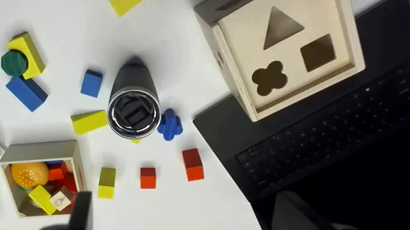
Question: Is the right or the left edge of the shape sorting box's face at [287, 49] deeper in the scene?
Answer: The right edge.

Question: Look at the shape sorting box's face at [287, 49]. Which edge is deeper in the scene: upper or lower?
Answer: The lower edge.

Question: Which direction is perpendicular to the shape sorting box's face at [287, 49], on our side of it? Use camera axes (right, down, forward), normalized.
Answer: (0.20, 0.41, -0.89)

